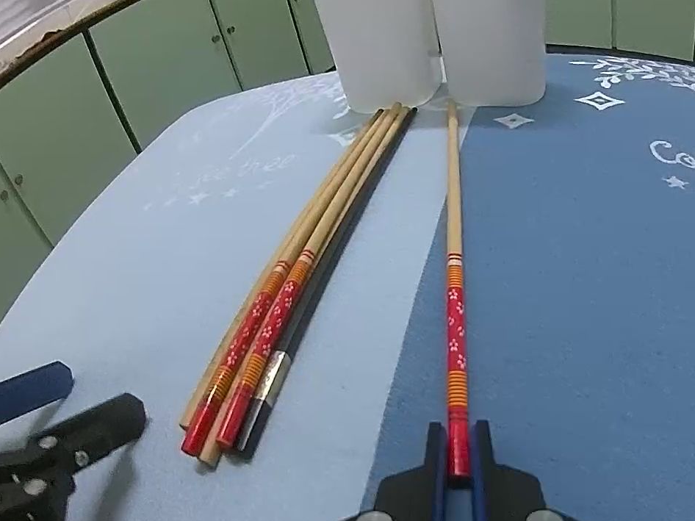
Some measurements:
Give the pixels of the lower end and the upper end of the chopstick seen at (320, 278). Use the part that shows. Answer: (242, 456) and (414, 108)
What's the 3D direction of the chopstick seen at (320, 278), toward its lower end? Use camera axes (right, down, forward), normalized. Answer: [-0.32, 0.68, -0.66]
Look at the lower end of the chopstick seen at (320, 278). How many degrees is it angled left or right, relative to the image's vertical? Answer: Left by 26 degrees
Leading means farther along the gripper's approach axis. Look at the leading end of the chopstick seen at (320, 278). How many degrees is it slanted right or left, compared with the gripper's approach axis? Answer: Right by 12 degrees
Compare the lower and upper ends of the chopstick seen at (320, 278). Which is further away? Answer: The upper end
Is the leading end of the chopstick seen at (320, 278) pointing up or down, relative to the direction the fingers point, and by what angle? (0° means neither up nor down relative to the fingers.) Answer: Up by 36 degrees
